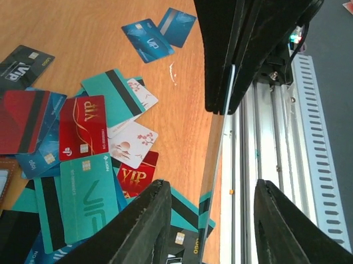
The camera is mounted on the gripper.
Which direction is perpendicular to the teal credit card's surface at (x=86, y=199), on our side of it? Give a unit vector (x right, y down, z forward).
[0.09, -0.34, -0.94]
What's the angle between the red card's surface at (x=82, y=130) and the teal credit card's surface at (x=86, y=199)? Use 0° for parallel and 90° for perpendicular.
7 deg
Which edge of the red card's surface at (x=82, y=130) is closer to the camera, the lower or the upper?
lower
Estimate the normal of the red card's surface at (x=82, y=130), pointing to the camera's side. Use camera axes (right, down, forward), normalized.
[0.08, -0.45, -0.89]
